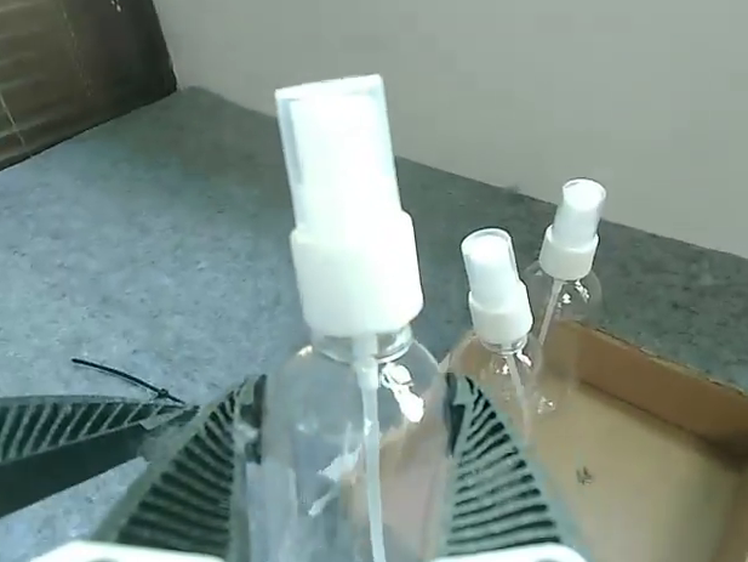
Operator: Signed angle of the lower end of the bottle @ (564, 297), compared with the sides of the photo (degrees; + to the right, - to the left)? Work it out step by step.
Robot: Ends: lower (555, 415); upper (573, 179)
Result: -4
